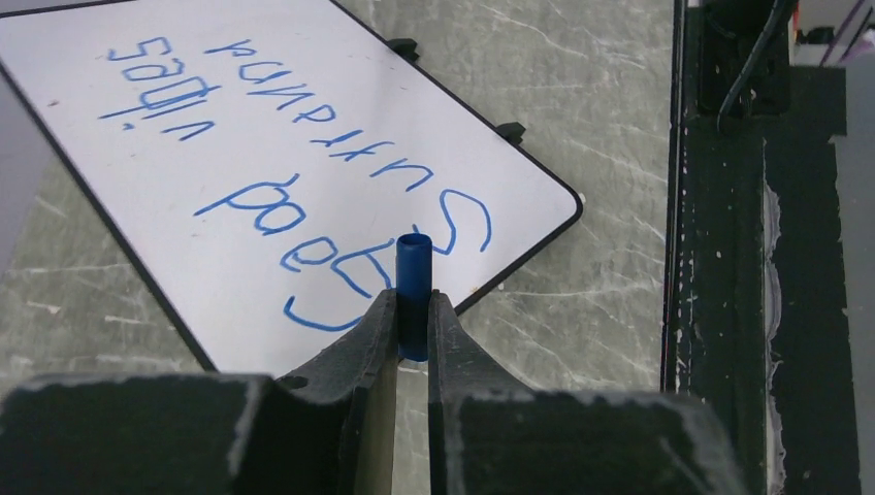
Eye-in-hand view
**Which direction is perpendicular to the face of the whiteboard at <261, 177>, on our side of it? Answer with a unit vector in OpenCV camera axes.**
[0.22, -0.60, -0.77]

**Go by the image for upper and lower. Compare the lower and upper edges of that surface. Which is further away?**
The upper edge

